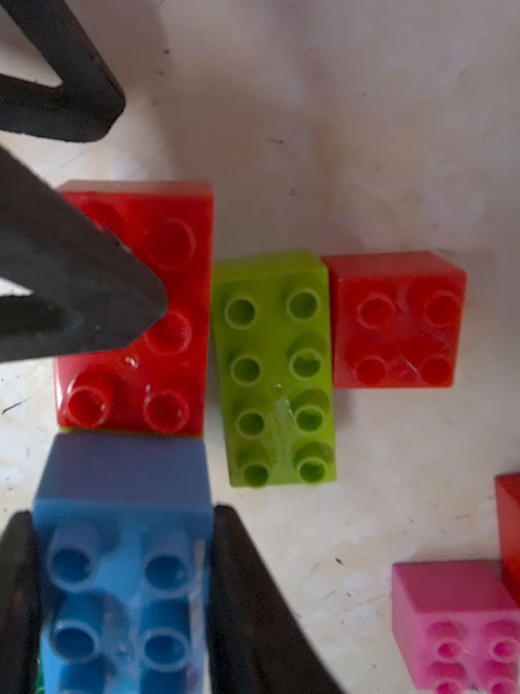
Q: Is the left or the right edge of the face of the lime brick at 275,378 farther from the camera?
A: the right edge
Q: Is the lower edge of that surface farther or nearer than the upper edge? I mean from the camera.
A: farther
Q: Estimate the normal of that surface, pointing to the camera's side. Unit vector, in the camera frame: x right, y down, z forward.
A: x=0.18, y=0.41, z=-0.90
